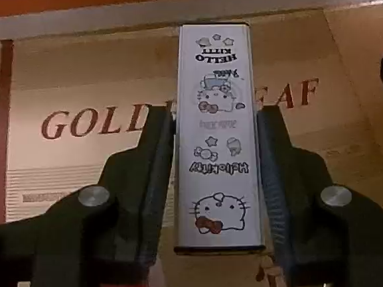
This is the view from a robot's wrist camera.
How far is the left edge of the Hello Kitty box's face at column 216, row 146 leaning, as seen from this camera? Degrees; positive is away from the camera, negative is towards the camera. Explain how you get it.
Normal (right, down, forward): (0.01, -0.35, -0.94)
Result: -4
